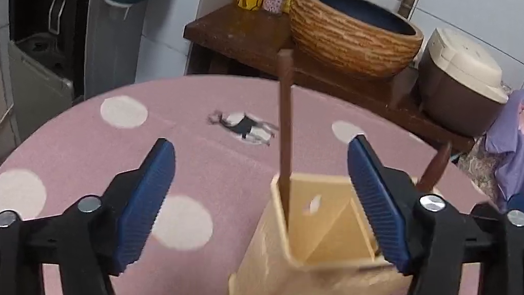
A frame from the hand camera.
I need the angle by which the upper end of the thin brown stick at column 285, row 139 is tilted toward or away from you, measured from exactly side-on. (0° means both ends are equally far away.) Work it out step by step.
Ends: upper column 285, row 48; lower column 284, row 230
Axis, lower to upper (right, down, forward): [-0.02, -0.90, -0.45]
Result: 27 deg toward me
